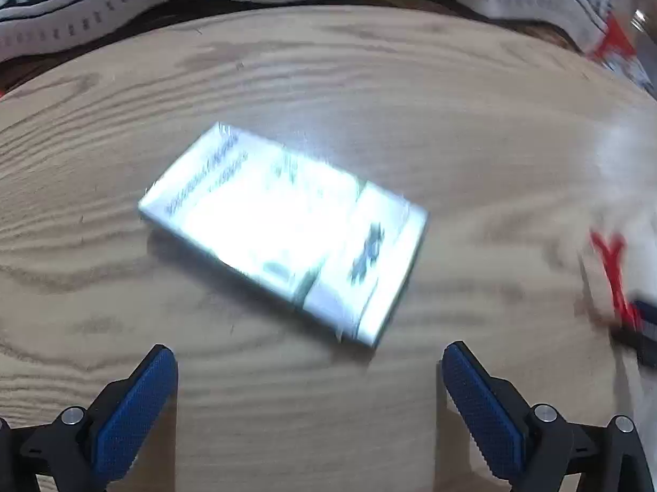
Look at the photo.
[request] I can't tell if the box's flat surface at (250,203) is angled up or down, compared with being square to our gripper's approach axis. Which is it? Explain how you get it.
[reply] Normal (right, down, forward): (0.10, -0.43, -0.90)
Fingers: (-0.08, -0.24, 0.97)
Result: up
